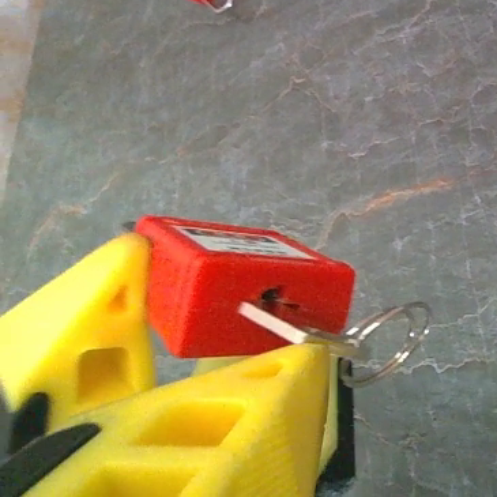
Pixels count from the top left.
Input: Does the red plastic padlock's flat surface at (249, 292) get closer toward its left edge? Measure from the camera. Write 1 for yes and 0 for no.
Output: 1
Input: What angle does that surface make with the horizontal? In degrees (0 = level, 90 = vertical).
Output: 77°
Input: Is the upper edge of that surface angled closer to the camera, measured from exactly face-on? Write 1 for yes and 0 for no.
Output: 1
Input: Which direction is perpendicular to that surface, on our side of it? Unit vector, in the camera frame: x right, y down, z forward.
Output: [0.37, 0.30, -0.88]
